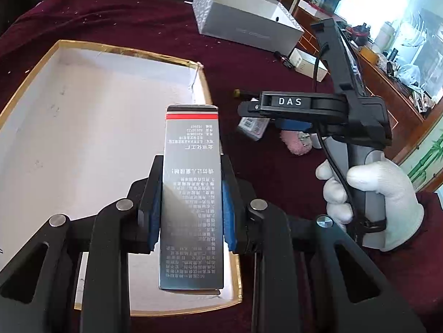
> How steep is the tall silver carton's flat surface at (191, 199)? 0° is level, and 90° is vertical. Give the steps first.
Normal (right, down, forward): [0.12, -0.32, -0.94]
Up: [0.39, -0.52, -0.76]
Result: 22°
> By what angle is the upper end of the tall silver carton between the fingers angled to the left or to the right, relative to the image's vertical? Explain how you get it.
Ends: upper (192, 104); lower (192, 292)
Result: 0°
